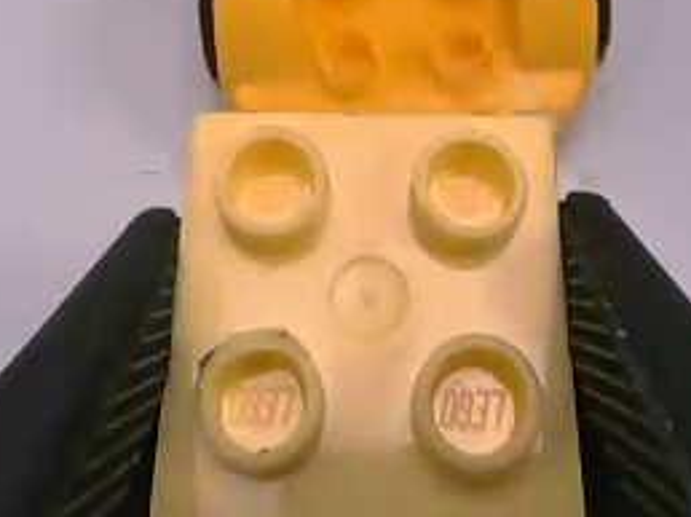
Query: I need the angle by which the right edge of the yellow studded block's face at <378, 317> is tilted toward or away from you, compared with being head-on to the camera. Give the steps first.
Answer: Normal (right, down, forward): x=-0.04, y=-0.25, z=-0.97
Result: Toward by 1 degree.
